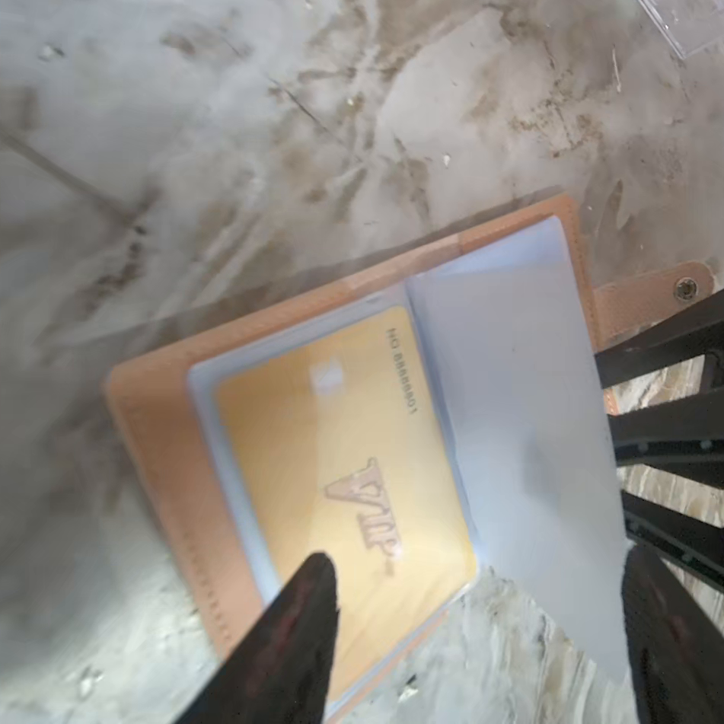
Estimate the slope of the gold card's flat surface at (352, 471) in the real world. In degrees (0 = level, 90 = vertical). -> 1°
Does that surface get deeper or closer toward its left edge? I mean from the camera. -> Closer
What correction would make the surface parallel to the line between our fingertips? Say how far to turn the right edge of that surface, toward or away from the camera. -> Turn it toward the camera by 38°
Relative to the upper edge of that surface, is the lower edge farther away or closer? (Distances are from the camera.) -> Farther away
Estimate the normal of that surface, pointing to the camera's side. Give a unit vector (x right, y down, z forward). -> x=0.43, y=0.07, z=-0.90
